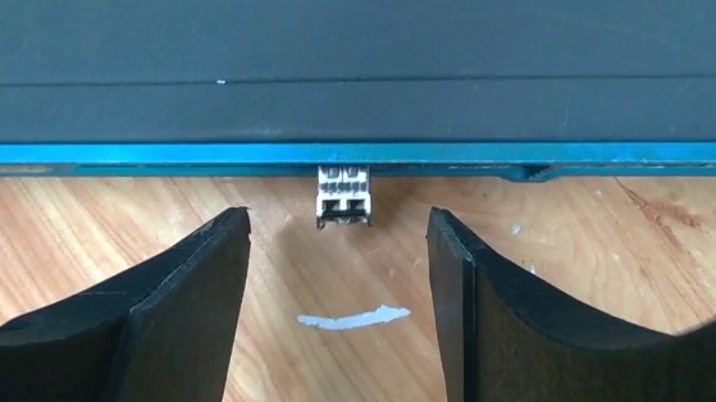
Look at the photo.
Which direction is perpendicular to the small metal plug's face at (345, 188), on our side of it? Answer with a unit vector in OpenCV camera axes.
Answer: x=-0.02, y=0.04, z=-1.00
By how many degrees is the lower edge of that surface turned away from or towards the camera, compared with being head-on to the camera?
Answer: 1° away
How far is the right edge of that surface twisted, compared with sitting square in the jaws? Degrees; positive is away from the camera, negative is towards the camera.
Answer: -1
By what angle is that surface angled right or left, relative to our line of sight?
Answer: 3° left
